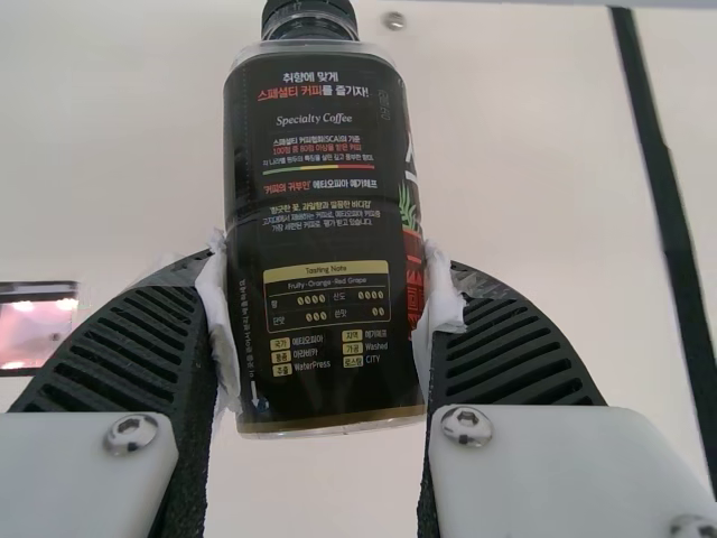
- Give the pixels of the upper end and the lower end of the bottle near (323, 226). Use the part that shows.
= (316, 0) and (330, 433)
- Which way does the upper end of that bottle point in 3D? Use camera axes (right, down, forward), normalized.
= x=-0.04, y=-0.99, z=0.16
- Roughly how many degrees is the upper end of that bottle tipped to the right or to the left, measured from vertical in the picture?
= 2° left
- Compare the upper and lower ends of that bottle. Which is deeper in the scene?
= upper
